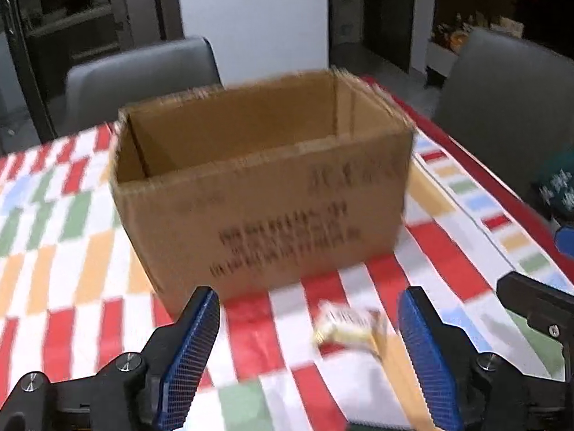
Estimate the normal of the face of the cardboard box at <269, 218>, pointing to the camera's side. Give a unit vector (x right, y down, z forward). [0.30, 0.64, -0.71]
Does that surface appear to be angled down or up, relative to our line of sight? Down.
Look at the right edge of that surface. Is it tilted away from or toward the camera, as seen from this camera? Away.
